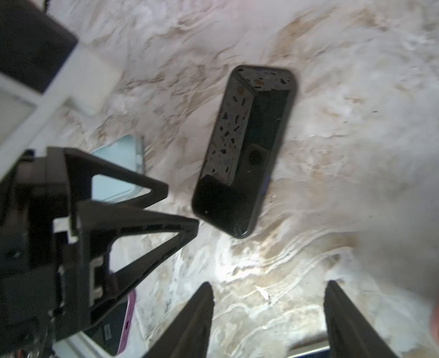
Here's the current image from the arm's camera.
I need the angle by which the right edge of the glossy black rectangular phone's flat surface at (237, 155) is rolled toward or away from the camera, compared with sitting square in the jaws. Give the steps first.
Normal (right, down, forward): [-0.60, -0.11, -0.80]
Line between the fingertips: [0.97, 0.00, -0.23]
Result: 23° toward.
